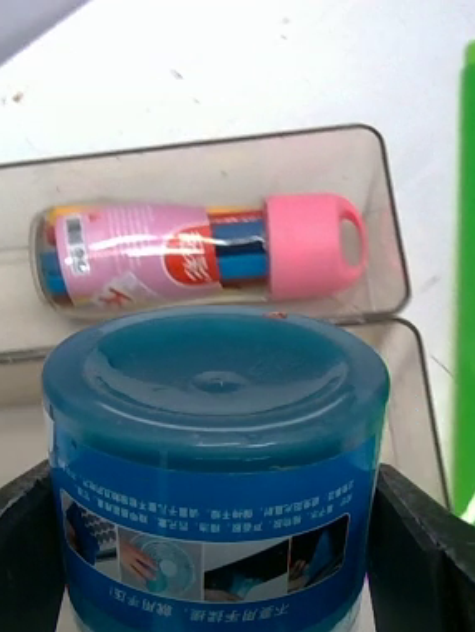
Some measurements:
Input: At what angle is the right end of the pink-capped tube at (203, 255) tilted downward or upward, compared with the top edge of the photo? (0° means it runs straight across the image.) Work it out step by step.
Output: Ends: right (369, 249); left (33, 262)
Result: 2 deg up
